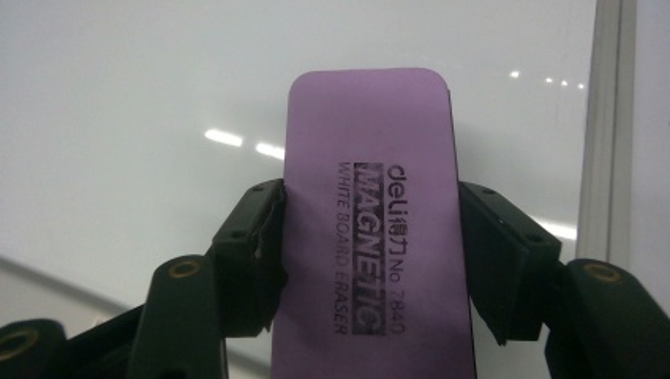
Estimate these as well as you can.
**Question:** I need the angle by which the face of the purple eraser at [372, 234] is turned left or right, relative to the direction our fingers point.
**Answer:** 6° left.

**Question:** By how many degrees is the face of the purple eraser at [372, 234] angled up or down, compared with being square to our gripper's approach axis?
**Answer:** 32° up.

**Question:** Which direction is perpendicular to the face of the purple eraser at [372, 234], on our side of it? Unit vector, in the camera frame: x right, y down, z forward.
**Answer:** (-0.08, -0.24, -0.97)

